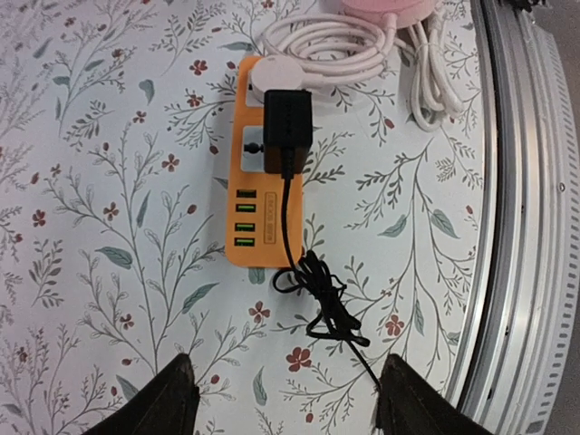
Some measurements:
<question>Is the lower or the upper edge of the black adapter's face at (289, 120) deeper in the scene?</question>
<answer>upper</answer>
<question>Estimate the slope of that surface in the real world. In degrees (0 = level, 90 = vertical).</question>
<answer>2°</answer>
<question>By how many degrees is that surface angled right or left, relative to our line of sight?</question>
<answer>right by 4°</answer>
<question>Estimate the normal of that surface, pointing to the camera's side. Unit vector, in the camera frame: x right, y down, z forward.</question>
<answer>x=0.06, y=-0.14, z=-0.99</answer>
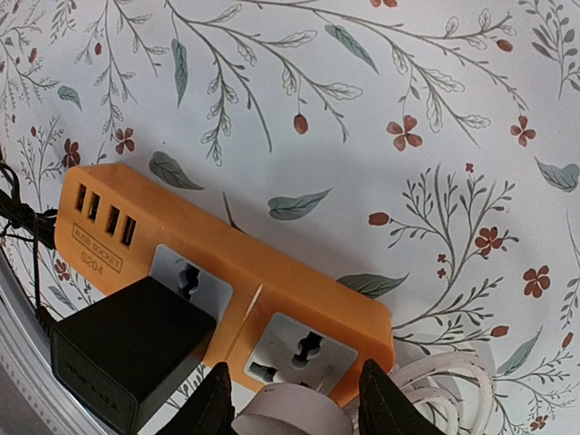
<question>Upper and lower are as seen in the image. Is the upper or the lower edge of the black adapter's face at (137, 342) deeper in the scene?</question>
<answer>upper</answer>
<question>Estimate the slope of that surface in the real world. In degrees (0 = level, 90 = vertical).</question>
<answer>86°</answer>
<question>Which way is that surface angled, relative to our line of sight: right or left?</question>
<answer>right</answer>
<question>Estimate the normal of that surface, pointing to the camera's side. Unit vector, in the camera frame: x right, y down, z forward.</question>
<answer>x=0.44, y=-0.85, z=-0.30</answer>
